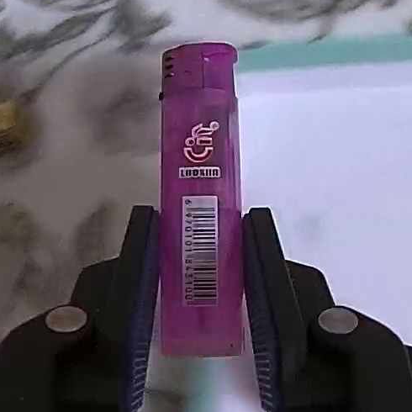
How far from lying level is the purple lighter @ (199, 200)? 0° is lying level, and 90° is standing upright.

8°

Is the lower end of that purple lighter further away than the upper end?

No

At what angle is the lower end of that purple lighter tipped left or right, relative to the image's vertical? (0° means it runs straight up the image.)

0°

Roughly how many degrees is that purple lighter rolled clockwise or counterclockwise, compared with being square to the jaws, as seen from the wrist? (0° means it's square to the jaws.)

0°

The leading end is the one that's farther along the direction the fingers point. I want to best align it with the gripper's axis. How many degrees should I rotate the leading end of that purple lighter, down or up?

Turn it down by 52°

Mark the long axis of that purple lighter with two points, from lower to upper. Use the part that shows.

(198, 356) and (199, 43)

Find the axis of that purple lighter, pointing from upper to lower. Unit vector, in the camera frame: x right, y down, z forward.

(0.00, 0.98, -0.17)

